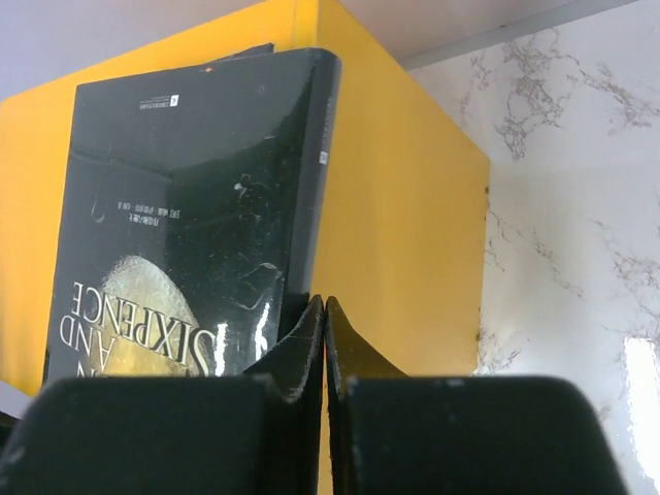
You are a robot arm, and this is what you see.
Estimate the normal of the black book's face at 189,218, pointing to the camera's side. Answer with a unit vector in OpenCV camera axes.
[-0.49, -0.06, -0.87]
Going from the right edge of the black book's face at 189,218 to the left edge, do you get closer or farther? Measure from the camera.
Farther.
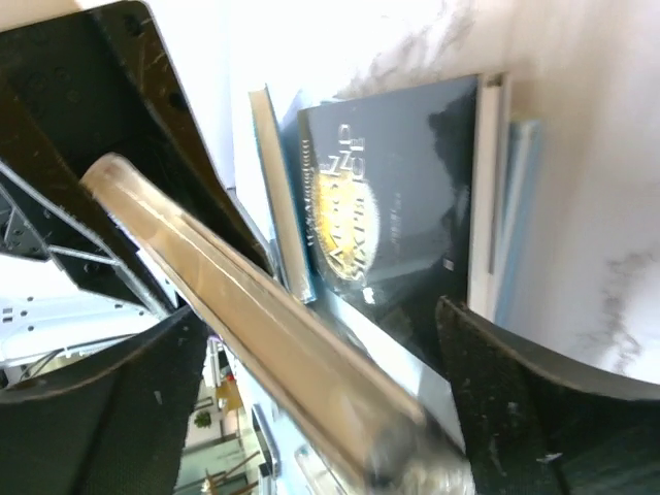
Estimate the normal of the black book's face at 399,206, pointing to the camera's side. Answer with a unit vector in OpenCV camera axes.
[-0.91, 0.15, -0.39]
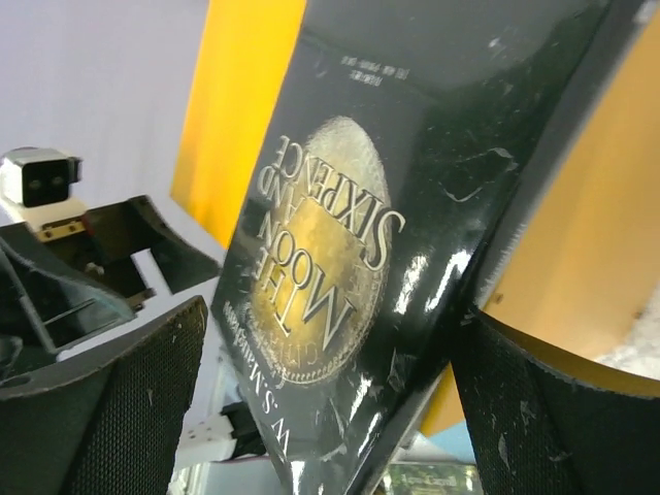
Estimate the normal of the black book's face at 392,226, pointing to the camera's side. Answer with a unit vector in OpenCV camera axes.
[-0.74, -0.08, -0.67]
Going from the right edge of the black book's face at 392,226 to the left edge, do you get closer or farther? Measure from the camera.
Farther.
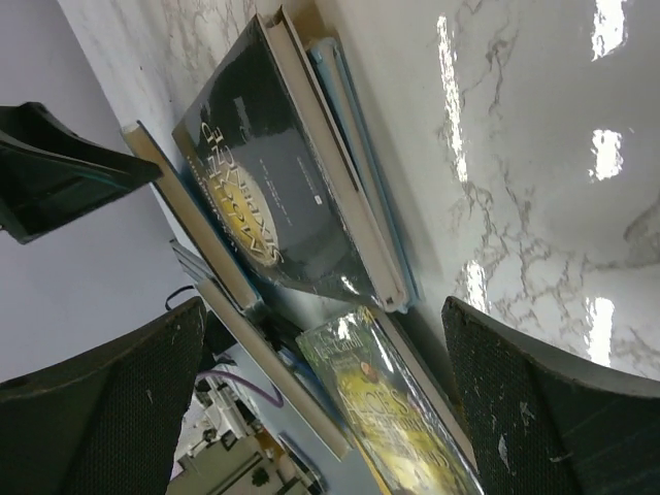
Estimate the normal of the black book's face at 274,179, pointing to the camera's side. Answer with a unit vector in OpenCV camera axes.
[-0.76, 0.47, -0.45]
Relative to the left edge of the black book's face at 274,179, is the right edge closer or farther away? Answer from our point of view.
Closer.
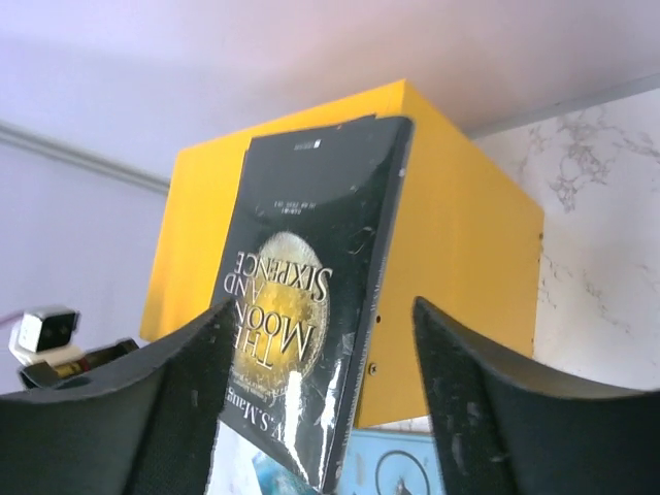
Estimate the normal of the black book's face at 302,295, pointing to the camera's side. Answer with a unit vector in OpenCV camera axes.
[-0.66, -0.22, -0.71]
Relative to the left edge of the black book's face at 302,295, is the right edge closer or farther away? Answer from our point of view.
Closer.
